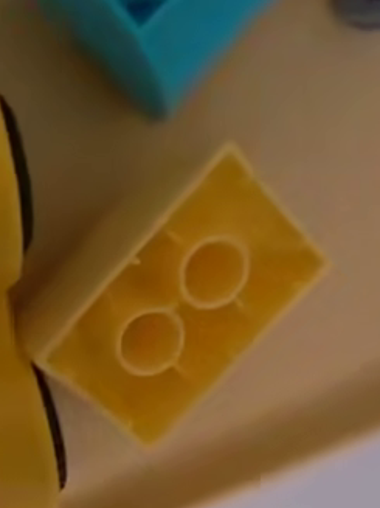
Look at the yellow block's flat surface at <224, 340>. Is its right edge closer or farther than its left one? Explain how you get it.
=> Normal (right, down, forward): (0.45, 0.14, -0.88)
Result: Farther.
